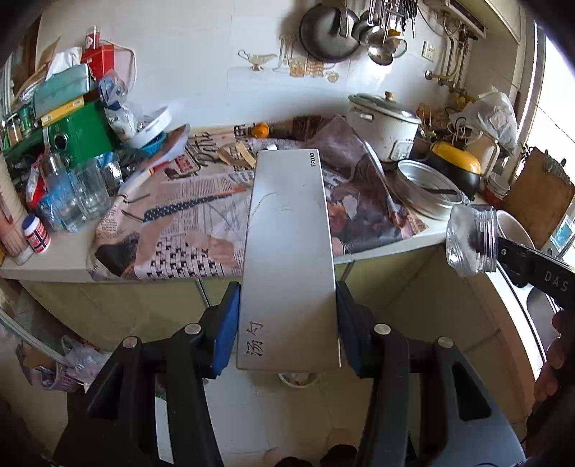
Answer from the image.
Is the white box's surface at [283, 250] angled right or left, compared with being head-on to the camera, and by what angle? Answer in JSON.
{"direction": "right", "degrees": 3}
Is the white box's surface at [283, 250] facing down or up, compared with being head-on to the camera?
Up.
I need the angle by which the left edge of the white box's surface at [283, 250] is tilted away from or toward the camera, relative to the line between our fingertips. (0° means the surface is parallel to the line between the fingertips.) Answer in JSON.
{"direction": "toward", "degrees": 3}
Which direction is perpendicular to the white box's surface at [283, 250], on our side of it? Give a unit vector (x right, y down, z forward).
(0.06, -0.50, -0.86)
